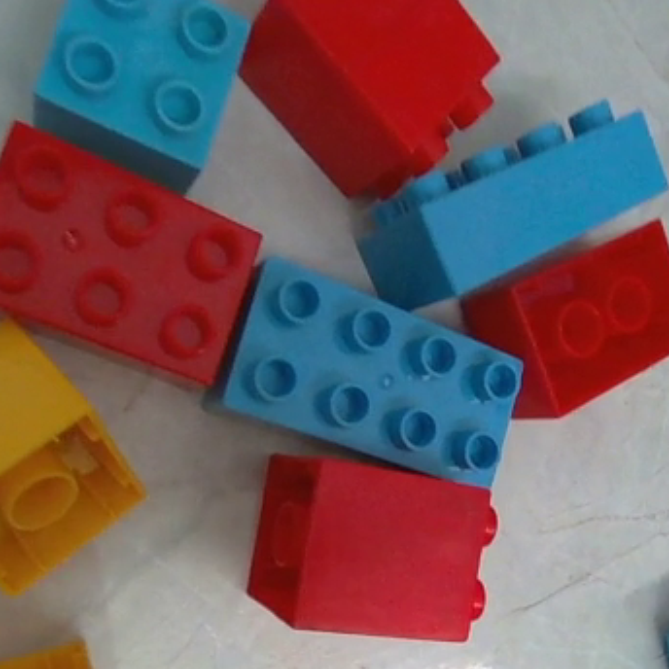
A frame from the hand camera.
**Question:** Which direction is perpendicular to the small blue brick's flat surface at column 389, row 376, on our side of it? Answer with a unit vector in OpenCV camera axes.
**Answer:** (0.37, -0.13, -0.92)

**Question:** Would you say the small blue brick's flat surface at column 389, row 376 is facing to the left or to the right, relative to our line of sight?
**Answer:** right

